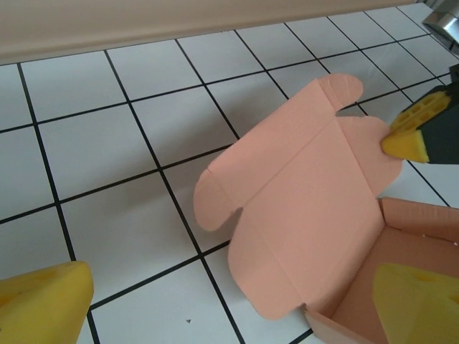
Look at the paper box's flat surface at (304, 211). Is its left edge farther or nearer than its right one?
nearer
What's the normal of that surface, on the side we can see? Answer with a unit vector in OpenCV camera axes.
(0.53, -0.06, -0.85)
